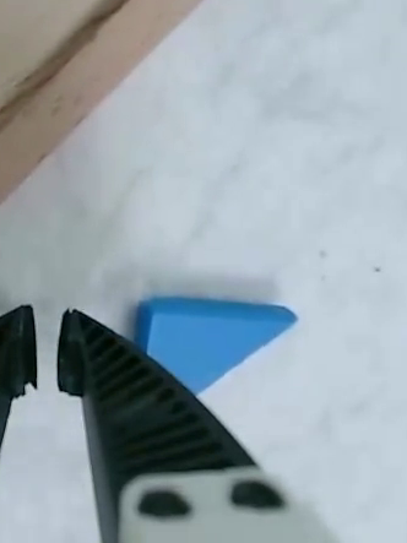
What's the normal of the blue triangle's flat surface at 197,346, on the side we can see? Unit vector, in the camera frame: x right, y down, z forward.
[0.28, 0.31, -0.91]
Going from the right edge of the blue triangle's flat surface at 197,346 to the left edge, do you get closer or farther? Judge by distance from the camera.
Closer
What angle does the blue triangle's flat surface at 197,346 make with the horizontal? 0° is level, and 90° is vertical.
2 deg
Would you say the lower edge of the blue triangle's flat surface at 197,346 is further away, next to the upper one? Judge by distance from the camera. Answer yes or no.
Yes
